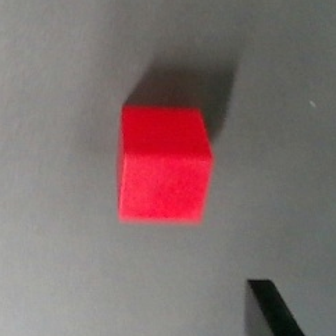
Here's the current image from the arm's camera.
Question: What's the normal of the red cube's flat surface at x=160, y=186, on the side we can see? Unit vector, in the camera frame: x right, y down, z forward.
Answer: (0.07, 0.56, -0.82)

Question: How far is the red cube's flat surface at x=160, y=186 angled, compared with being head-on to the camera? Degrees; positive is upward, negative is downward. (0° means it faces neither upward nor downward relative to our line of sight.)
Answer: -36

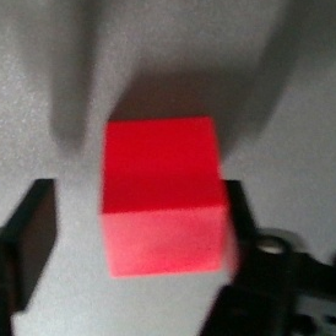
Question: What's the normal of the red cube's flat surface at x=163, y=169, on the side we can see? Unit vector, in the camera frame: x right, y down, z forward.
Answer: (0.00, -0.64, -0.77)

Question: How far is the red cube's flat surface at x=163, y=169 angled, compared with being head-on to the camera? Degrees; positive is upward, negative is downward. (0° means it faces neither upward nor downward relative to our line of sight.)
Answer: 40

